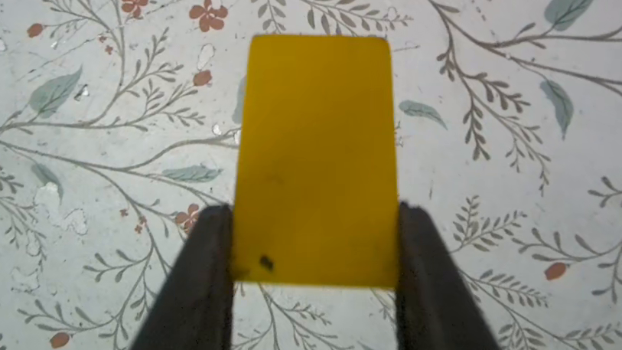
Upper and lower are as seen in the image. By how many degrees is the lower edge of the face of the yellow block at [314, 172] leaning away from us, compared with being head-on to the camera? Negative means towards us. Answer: -4
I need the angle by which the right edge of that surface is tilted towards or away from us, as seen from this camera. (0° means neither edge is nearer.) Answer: 1° towards.
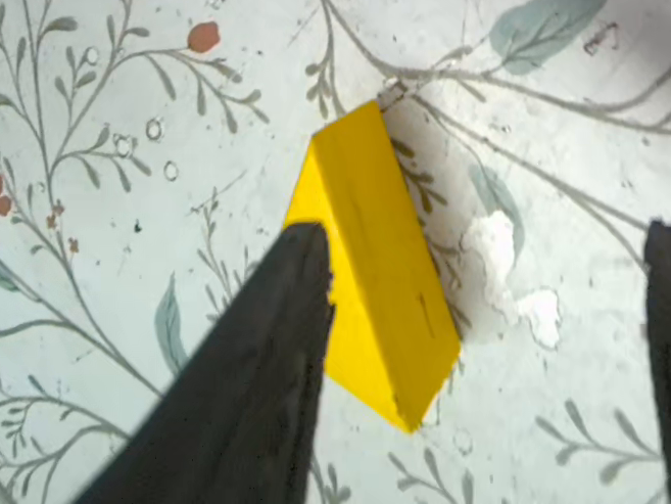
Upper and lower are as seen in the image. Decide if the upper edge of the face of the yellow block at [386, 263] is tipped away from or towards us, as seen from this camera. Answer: Away.
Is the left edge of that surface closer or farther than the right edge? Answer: Closer.
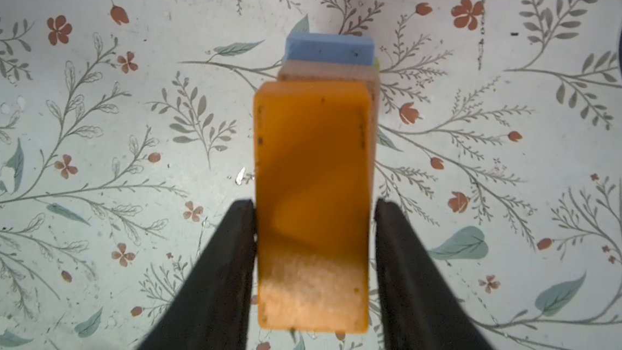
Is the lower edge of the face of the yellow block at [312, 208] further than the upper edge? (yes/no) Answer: Yes.
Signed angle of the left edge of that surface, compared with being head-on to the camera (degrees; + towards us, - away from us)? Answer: -4
